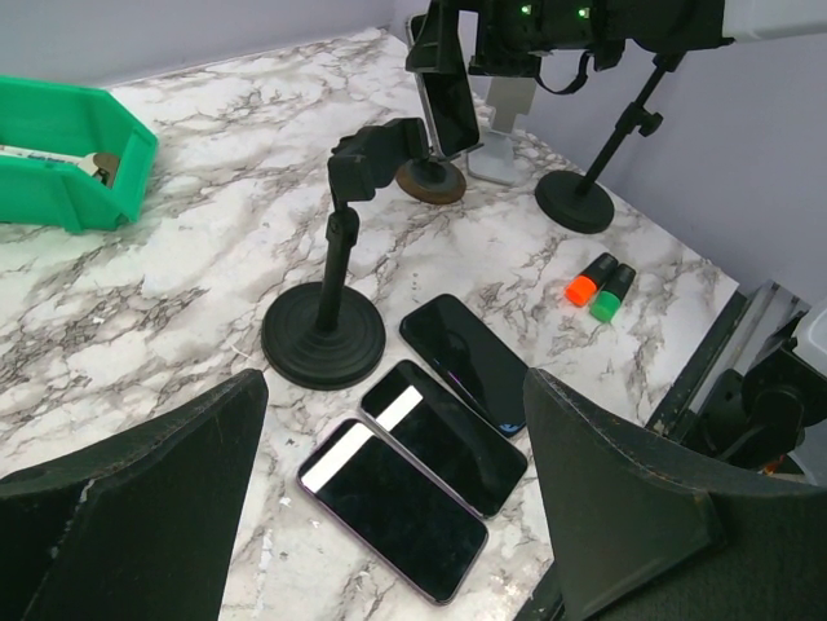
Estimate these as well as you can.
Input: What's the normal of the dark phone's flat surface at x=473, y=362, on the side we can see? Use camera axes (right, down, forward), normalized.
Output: x=0.22, y=-0.59, z=-0.77
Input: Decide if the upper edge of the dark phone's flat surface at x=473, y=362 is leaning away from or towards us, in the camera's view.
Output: Away from us.
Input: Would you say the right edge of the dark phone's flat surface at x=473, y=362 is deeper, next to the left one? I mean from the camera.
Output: Yes.
